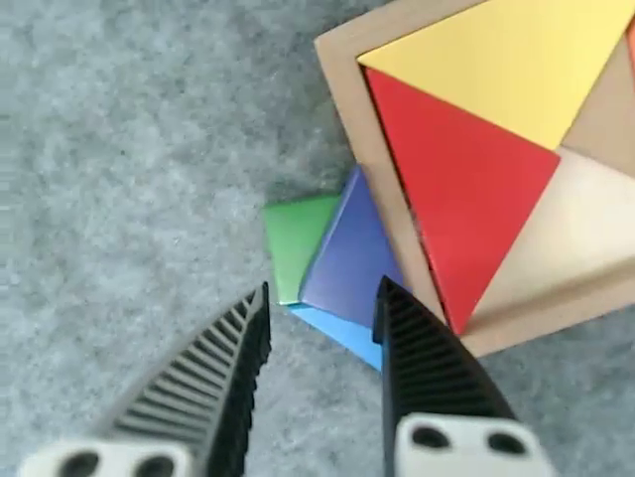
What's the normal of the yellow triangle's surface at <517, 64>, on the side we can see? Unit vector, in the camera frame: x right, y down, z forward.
x=-0.08, y=0.34, z=-0.94
